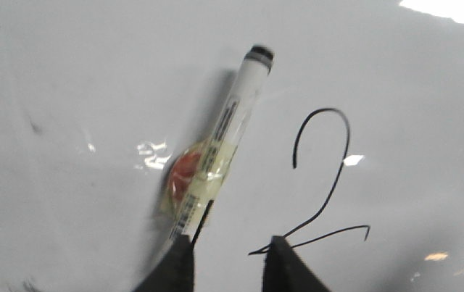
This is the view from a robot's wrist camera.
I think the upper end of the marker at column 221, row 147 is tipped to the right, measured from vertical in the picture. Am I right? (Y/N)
Y
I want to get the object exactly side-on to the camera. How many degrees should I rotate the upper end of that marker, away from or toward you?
turn it 5 degrees toward me
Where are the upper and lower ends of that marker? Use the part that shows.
column 264, row 47 and column 179, row 245
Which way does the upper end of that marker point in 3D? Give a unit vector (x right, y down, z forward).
[0.39, -0.92, 0.10]
